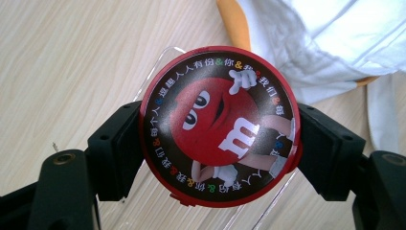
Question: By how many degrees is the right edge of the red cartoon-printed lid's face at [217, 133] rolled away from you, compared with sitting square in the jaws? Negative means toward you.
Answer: -7

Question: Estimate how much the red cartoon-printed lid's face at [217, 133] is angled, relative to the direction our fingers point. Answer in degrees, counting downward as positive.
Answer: -18

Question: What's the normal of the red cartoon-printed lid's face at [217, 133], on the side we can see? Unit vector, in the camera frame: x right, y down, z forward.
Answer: (-0.12, -0.01, -0.99)

